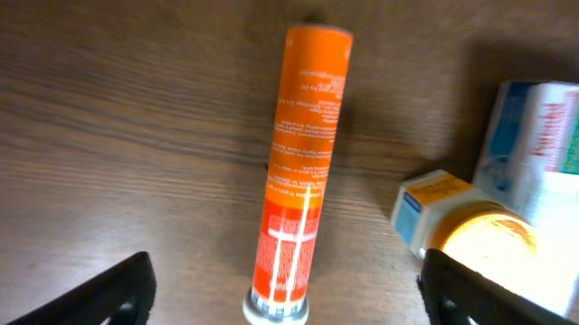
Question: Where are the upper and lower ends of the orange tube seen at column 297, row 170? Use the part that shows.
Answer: column 319, row 24 and column 274, row 318

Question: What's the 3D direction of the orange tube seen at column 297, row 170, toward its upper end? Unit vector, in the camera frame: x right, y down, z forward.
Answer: [0.14, -0.96, -0.23]

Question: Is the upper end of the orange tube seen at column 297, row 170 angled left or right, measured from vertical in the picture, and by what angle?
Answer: 9 degrees right

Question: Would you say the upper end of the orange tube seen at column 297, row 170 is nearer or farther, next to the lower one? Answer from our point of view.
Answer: Nearer

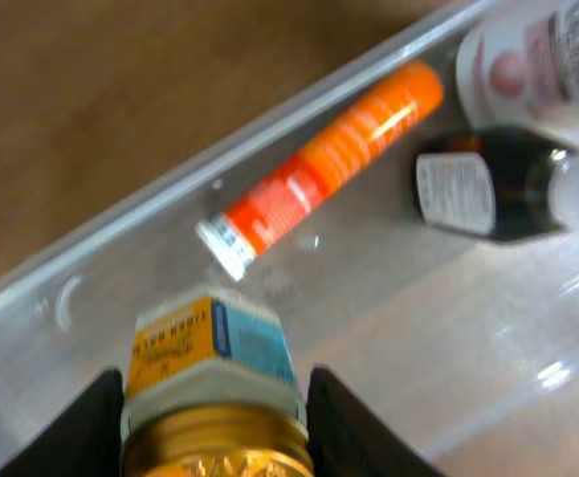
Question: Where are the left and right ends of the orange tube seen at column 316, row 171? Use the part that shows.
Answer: column 217, row 259 and column 432, row 69

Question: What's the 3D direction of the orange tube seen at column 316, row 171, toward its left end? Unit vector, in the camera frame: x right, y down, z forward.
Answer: [-0.73, 0.66, -0.17]

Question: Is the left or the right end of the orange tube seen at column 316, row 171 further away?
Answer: The right end

